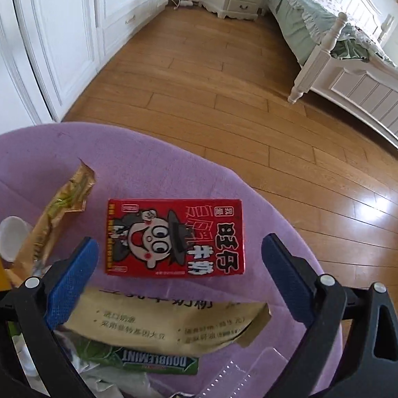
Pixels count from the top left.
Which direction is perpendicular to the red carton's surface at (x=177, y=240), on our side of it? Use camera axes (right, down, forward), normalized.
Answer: [0.15, -0.24, -0.96]
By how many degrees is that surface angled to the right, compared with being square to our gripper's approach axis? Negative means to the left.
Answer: 4
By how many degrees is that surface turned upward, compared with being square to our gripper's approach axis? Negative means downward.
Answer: 34
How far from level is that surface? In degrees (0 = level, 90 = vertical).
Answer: 8°
